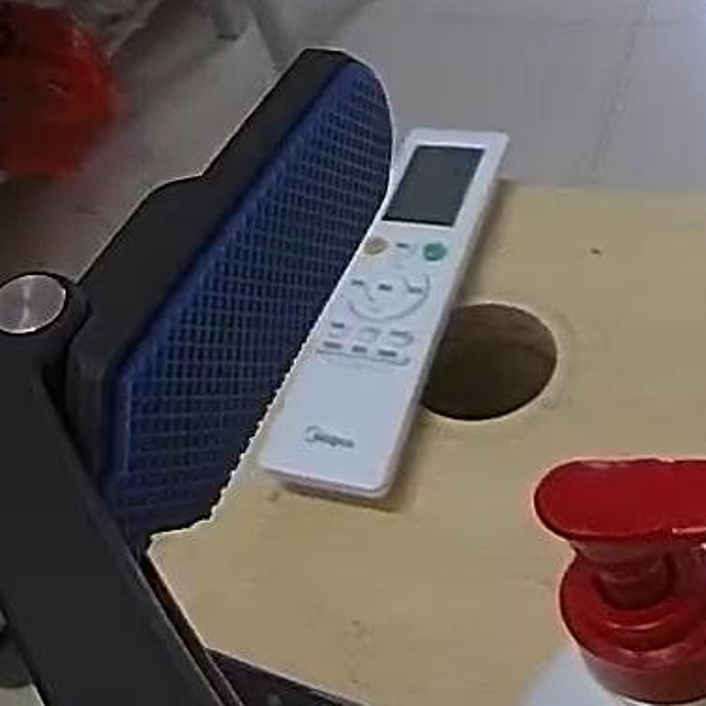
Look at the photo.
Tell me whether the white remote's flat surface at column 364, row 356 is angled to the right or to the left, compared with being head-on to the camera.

left

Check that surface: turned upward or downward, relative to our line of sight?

up

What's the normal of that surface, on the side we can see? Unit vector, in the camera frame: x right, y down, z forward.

x=-0.26, y=-0.62, z=-0.74

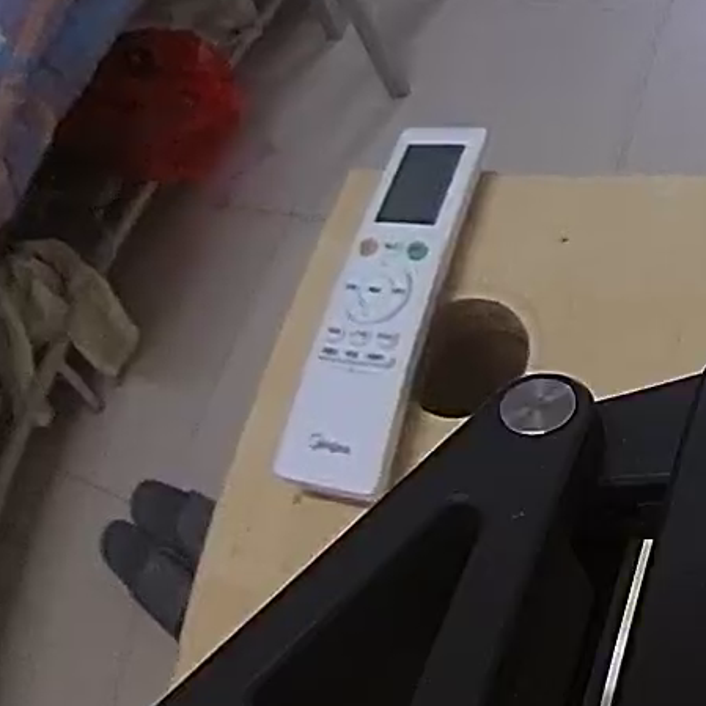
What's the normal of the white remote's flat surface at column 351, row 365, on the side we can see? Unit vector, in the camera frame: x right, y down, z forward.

x=-0.43, y=-0.54, z=-0.73

